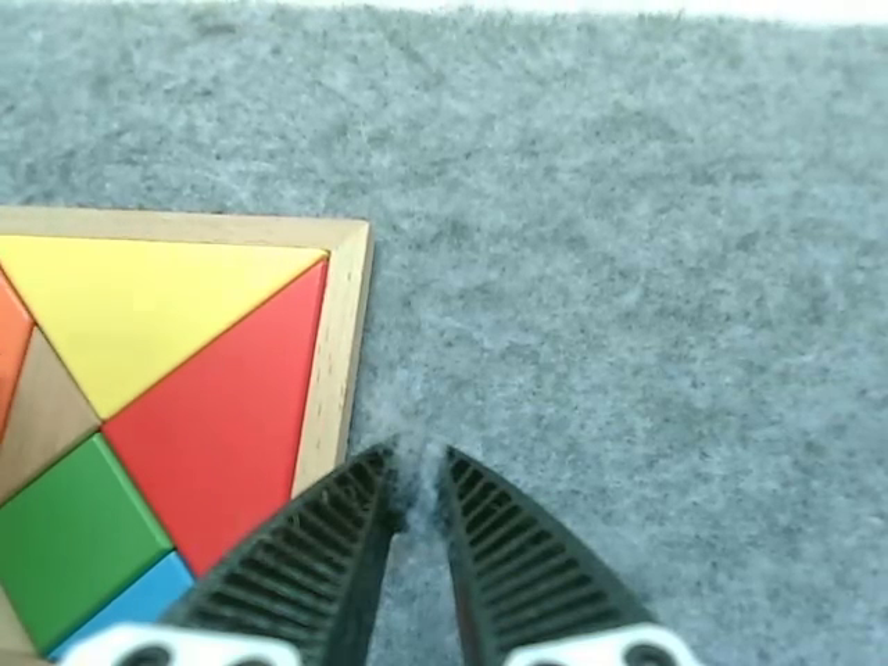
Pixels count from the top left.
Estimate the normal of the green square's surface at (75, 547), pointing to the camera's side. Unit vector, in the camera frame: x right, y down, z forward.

(-0.07, -0.33, -0.94)

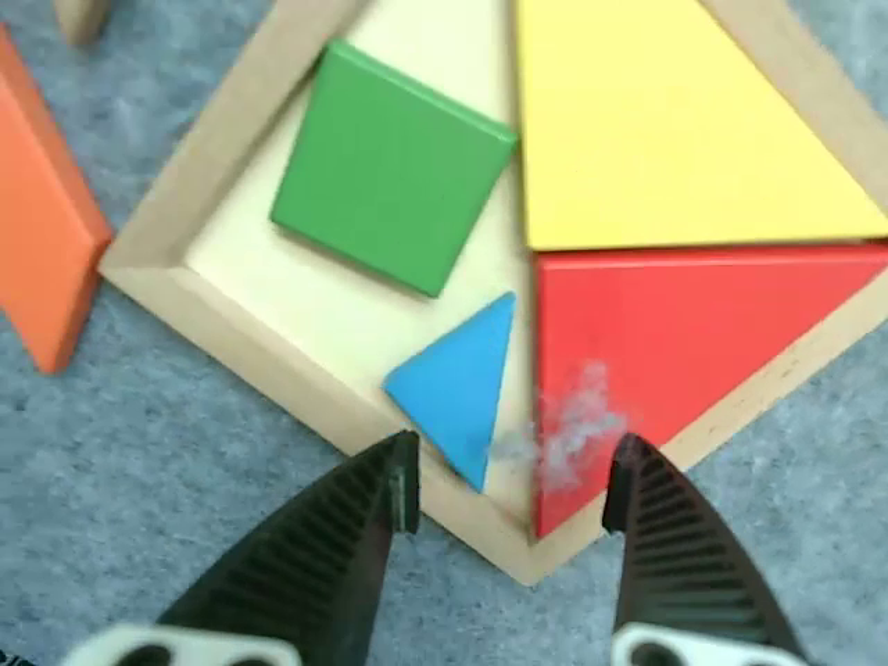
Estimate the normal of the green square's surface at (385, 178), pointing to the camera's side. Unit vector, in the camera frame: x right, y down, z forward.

(-0.07, 0.41, -0.91)

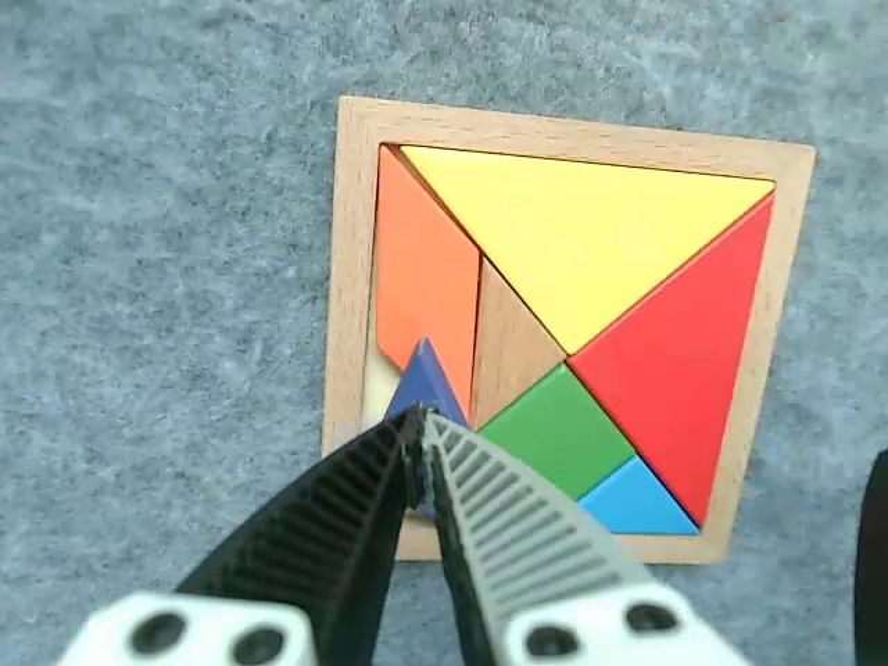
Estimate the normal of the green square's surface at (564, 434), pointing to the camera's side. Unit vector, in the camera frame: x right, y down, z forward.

(0.11, 0.24, -0.96)

